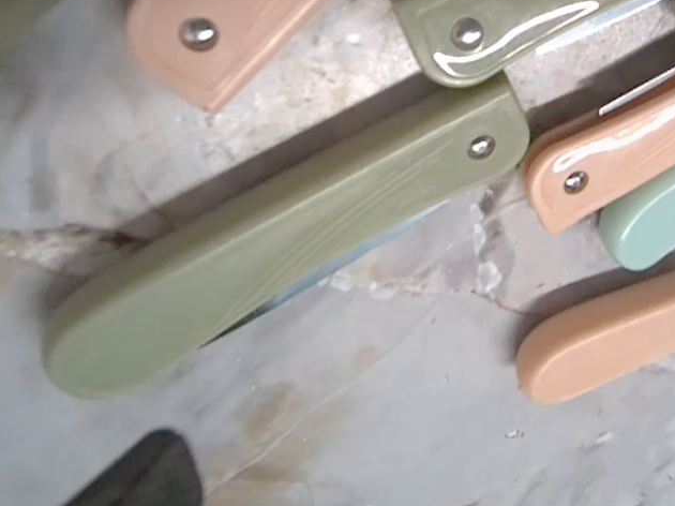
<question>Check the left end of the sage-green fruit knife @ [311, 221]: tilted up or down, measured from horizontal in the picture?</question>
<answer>Down.</answer>
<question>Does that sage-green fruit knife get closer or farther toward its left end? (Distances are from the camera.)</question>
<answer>Farther.</answer>
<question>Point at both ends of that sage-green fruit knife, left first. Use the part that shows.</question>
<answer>[49, 376] and [516, 100]</answer>
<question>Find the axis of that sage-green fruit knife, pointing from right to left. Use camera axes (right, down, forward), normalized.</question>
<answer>x=-0.86, y=0.46, z=0.24</answer>
